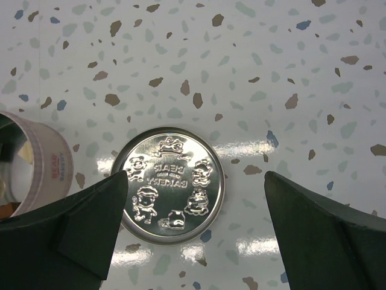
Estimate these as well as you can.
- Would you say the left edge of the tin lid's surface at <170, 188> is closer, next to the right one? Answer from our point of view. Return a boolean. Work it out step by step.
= Normal (right, down, forward): x=-0.11, y=-0.14, z=-0.98
Result: False
